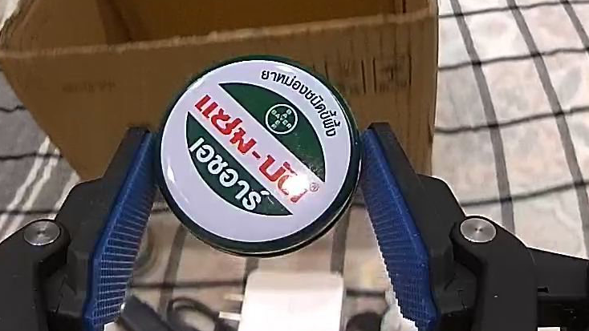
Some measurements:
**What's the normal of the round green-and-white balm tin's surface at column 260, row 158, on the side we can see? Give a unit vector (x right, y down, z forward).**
[-0.03, -0.22, -0.97]

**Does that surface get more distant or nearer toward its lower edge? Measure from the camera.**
Nearer

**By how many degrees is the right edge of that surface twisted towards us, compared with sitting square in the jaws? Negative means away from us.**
6

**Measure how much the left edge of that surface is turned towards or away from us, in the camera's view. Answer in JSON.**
{"direction": "away", "degrees": 6}

